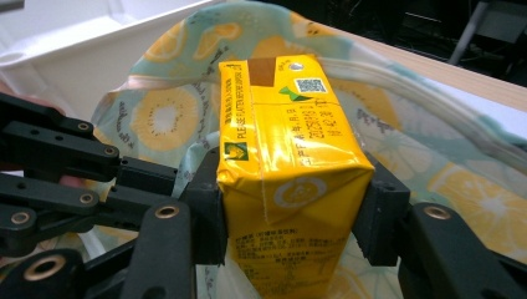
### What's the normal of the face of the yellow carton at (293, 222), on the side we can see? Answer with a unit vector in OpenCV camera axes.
[0.09, 0.56, -0.82]

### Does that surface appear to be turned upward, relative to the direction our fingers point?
No.

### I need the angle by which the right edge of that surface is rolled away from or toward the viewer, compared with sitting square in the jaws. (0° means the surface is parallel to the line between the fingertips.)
5° away from the viewer.

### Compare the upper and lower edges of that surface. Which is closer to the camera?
The upper edge.

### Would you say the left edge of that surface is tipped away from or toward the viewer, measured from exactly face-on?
Toward the viewer.

